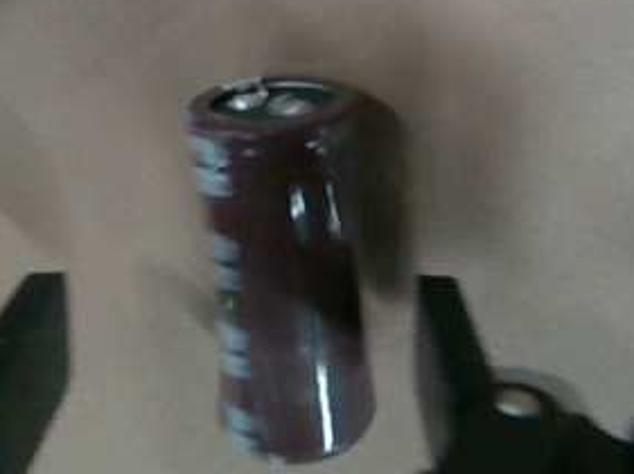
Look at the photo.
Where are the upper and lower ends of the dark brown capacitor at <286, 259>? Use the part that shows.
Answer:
<271, 77> and <304, 461>
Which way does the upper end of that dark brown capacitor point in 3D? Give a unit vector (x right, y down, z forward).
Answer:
(-0.07, -0.90, -0.44)
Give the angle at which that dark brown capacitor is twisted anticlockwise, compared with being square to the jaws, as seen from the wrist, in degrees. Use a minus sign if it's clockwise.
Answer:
3
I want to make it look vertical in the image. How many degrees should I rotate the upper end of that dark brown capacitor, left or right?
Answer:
Turn it 5° right.
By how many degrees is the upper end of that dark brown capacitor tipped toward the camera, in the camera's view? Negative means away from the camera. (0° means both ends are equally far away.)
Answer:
28
